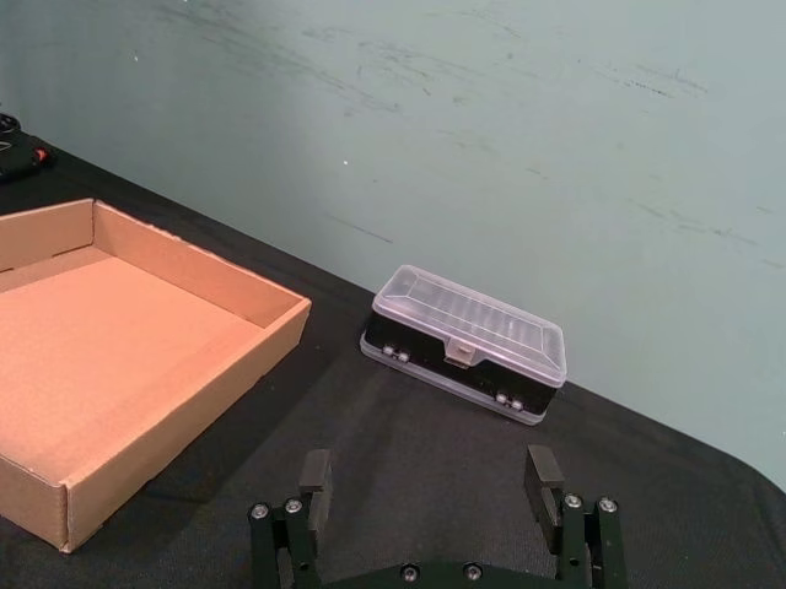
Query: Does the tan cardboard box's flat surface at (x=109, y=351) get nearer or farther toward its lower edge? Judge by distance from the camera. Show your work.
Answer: Normal (right, down, forward): (0.31, -0.84, -0.45)
Result: Nearer
